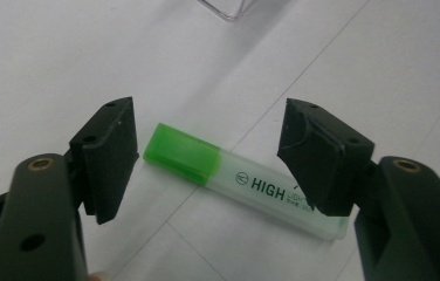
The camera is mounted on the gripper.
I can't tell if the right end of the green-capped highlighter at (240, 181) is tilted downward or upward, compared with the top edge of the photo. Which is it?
downward

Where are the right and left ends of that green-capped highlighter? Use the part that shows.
(346, 231) and (151, 138)

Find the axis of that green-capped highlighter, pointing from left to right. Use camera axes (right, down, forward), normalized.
x=0.90, y=0.42, z=0.03

